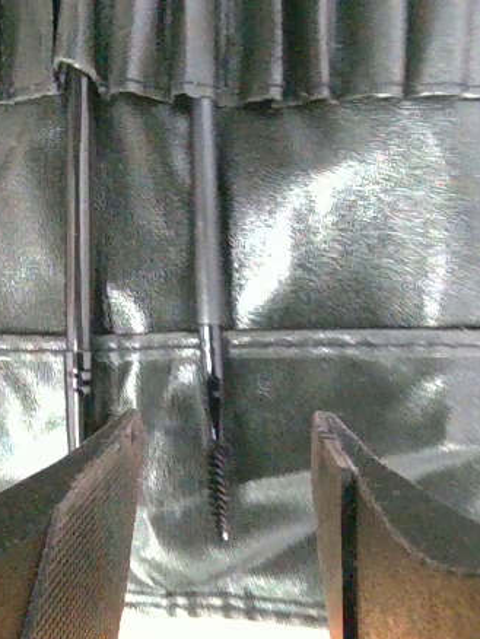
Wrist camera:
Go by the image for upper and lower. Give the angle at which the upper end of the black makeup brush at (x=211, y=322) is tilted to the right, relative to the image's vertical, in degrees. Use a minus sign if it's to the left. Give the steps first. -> Ends: upper (x=201, y=98); lower (x=221, y=540)
Result: -2
